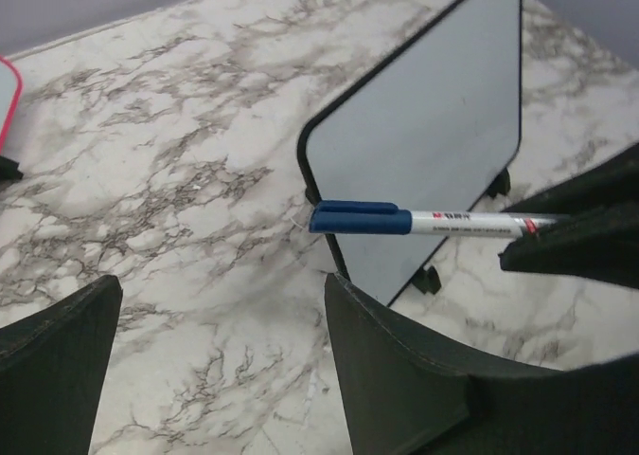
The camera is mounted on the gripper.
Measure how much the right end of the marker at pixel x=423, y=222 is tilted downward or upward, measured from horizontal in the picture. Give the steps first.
Ends: right x=563, y=228; left x=310, y=217
Result: 2° down.
